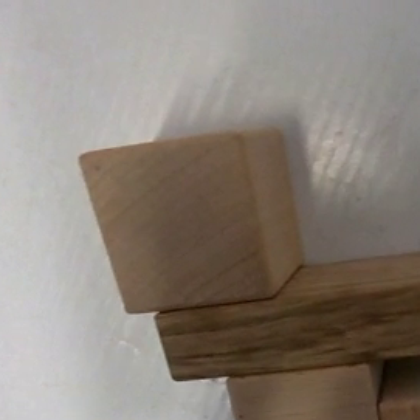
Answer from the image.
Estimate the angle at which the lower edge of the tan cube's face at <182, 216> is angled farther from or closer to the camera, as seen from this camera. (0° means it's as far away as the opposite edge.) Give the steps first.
Normal (right, down, forward): x=-0.30, y=0.17, z=-0.94
Result: 11 degrees farther
